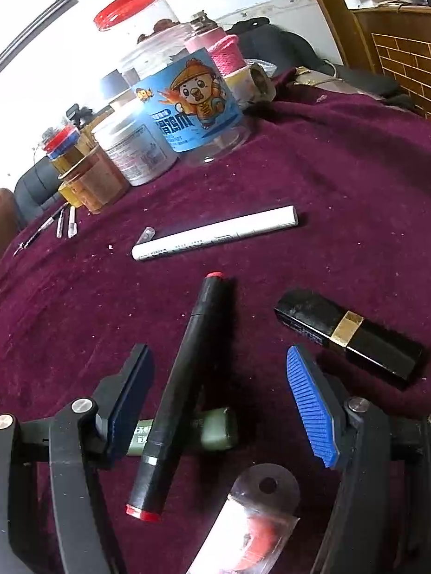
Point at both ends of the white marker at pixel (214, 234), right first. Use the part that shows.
(298, 214) and (132, 255)
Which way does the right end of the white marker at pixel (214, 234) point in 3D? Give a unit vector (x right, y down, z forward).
(0.87, -0.13, -0.47)
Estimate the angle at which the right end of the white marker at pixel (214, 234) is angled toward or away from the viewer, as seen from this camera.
29 degrees toward the viewer.
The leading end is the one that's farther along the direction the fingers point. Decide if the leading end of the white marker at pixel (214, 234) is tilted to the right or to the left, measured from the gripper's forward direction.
To the left.
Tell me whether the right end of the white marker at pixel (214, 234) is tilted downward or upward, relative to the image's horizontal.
Upward.
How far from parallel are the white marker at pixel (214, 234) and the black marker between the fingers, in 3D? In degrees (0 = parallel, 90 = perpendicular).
88 degrees.
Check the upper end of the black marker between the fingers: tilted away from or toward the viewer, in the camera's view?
Away from the viewer.
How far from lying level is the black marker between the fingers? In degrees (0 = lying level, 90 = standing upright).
11 degrees.
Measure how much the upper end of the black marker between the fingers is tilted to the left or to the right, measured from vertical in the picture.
19 degrees to the right.
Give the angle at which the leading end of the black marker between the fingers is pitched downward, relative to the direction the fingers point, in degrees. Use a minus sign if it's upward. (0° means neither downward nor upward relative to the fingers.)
-28
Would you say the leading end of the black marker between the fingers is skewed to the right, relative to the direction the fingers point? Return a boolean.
True
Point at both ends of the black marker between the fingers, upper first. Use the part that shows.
(223, 274) and (140, 519)
